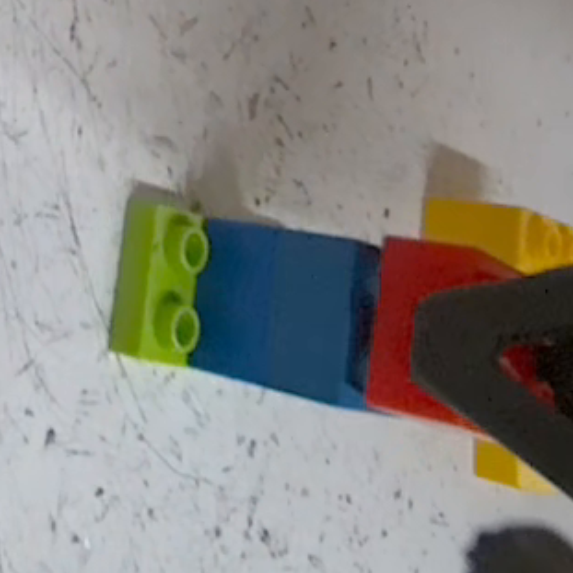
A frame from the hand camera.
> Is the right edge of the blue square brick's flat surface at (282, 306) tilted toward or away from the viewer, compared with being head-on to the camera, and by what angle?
toward by 29°
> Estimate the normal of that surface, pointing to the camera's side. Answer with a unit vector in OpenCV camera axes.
(-0.48, -0.03, -0.87)
